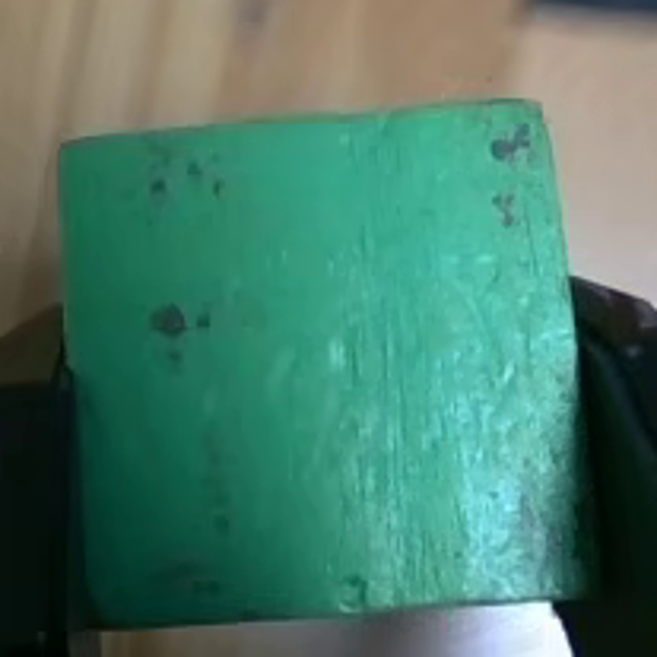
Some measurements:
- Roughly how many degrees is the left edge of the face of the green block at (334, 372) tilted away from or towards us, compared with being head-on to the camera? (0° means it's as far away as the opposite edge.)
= towards by 4°
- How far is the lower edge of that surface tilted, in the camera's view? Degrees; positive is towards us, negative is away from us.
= 4
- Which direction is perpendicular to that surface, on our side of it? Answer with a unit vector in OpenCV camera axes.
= [0.06, -0.10, -0.99]
